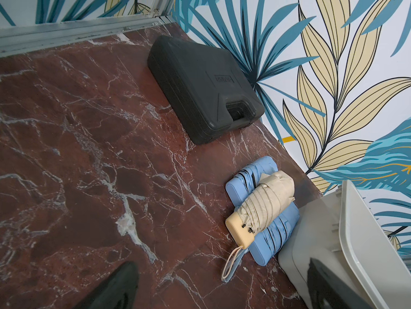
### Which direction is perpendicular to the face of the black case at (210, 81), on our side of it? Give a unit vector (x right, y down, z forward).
(0.57, -0.45, -0.69)

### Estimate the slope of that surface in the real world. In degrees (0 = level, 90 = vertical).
1°.

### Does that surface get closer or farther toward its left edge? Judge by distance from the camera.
Closer.

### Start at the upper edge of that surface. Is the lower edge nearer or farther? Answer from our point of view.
Nearer.

